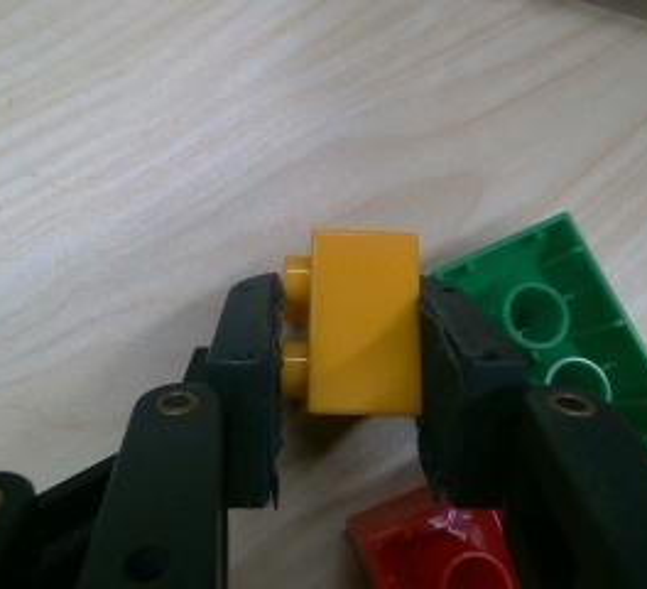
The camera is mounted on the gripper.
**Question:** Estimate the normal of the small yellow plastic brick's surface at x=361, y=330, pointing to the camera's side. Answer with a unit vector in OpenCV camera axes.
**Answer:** x=0.07, y=-0.21, z=-0.98

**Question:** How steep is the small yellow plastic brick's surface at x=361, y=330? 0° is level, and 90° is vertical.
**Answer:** 3°

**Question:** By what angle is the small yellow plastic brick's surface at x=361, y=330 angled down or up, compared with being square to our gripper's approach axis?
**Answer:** up by 30°

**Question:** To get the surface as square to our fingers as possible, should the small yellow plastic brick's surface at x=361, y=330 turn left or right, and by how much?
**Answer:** turn it left by 1°

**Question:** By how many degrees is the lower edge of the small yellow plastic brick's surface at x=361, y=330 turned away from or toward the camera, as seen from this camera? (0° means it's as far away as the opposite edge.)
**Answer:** toward the camera by 8°

